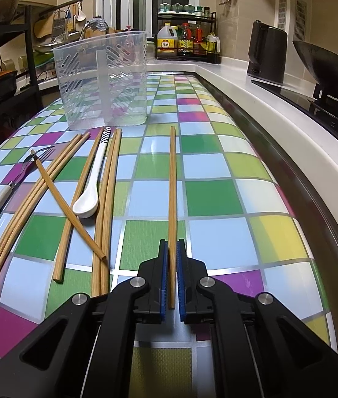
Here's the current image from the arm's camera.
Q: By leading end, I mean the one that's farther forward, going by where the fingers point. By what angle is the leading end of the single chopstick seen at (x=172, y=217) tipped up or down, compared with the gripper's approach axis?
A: up by 31°
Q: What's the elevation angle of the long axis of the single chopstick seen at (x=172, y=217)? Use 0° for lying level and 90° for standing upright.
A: 1°
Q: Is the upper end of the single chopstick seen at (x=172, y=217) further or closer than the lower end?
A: further
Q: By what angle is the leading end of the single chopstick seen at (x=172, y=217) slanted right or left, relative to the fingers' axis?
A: right by 1°
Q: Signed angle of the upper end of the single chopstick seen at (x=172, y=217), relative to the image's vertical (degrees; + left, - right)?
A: 0
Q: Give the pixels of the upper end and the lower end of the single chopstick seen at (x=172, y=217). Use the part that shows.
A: (x=172, y=126) and (x=172, y=308)
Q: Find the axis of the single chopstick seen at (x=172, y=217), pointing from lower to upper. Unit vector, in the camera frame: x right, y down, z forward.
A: (0.02, -0.71, 0.71)
